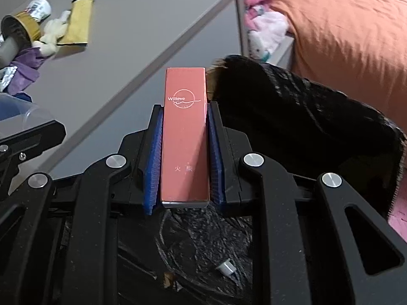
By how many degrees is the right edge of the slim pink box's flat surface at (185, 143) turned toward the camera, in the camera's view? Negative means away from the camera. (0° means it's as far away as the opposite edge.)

4

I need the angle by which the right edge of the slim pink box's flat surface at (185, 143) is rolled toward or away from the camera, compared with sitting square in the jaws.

4 degrees toward

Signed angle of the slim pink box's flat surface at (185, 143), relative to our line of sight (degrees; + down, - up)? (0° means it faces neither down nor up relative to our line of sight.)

-22

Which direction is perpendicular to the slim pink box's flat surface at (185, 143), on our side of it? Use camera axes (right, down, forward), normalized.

x=-0.01, y=-0.33, z=-0.94

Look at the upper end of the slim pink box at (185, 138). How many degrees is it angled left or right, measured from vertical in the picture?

1 degree left

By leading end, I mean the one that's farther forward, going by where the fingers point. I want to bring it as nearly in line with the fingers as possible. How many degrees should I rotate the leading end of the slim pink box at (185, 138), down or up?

Turn it 32 degrees down

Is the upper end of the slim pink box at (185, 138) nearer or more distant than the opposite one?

More distant

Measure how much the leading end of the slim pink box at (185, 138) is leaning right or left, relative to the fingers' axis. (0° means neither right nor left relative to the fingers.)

1 degree left

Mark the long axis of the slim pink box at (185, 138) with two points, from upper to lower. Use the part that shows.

(184, 68) and (186, 207)

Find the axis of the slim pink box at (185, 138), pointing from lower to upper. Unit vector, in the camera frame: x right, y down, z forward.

x=-0.05, y=-0.94, z=0.33

